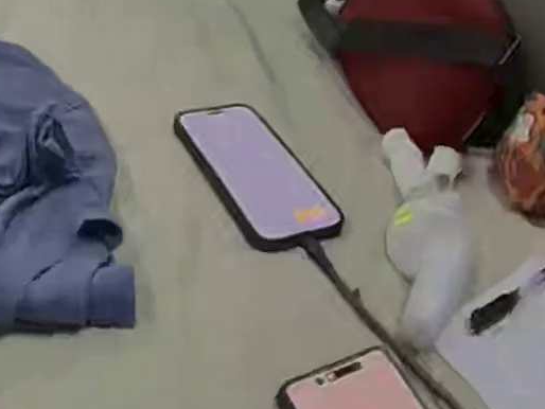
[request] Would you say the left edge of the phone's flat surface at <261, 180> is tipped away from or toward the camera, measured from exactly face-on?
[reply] Toward.
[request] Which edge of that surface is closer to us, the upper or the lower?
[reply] Lower.
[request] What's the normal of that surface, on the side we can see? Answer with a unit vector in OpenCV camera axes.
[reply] x=0.25, y=-0.77, z=-0.59
